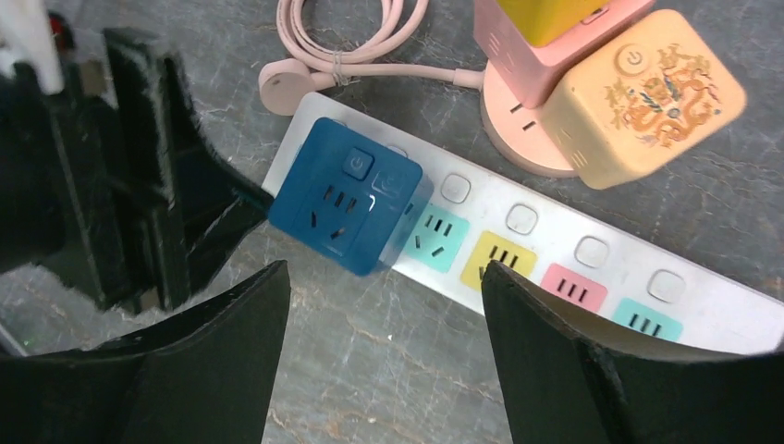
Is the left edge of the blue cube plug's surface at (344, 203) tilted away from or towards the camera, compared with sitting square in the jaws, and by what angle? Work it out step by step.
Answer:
Normal (right, down, forward): (-0.18, -0.04, -0.98)
Line between the fingertips: (1.00, 0.00, 0.00)
Result: away by 11 degrees
